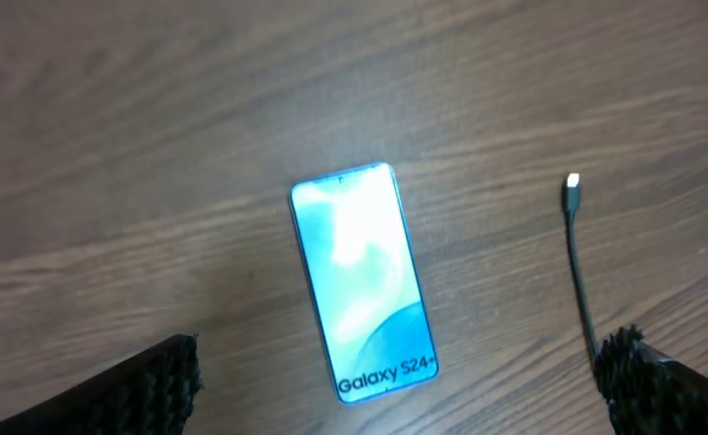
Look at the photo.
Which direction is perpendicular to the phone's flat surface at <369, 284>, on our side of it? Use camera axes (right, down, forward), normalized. [0.08, -0.07, -0.99]
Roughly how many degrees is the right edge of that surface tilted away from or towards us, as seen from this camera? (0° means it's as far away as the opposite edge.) 7 deg away from us
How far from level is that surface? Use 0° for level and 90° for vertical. 2 deg
